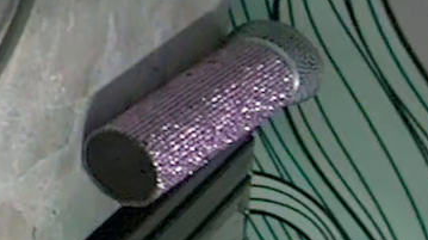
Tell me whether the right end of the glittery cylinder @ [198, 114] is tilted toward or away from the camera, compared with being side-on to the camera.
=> away from the camera
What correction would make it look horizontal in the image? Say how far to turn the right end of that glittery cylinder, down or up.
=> turn it down by 37 degrees
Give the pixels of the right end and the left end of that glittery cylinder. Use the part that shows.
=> [304, 34] and [100, 188]
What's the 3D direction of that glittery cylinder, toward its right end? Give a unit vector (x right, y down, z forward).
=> [0.38, -0.35, 0.85]
